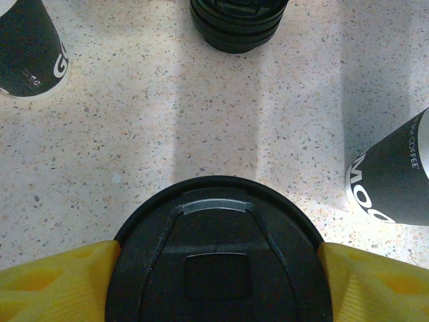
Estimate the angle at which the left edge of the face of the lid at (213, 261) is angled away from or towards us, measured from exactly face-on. Towards by 1 degree
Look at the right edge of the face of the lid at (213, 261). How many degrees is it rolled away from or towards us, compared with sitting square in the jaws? Away by 3 degrees
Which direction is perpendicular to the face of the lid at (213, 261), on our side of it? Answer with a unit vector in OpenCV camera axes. (0.03, -0.43, -0.90)
